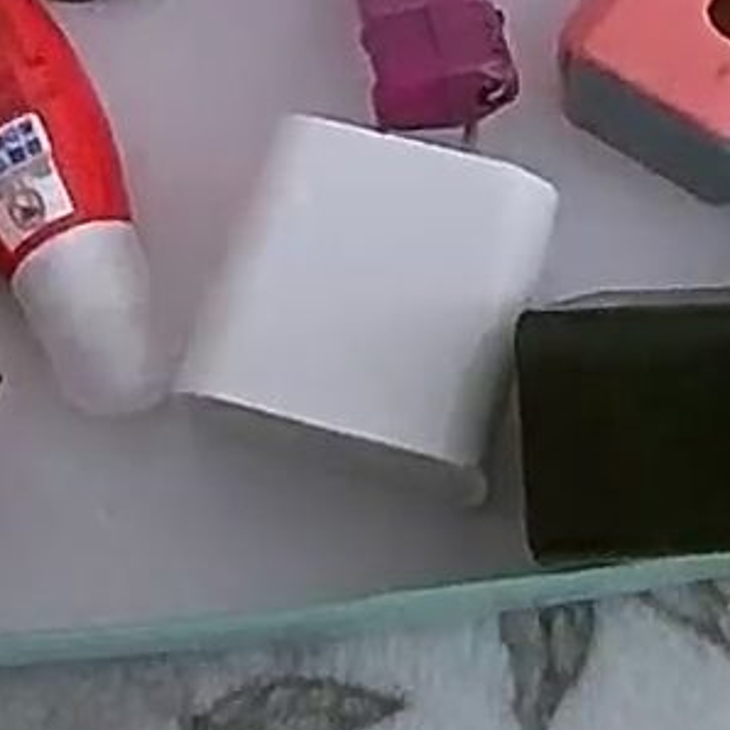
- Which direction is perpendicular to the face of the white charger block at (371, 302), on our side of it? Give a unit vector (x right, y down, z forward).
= (0.00, -0.30, -0.95)
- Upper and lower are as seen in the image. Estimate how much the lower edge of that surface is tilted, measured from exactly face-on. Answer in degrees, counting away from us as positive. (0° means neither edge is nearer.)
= -20
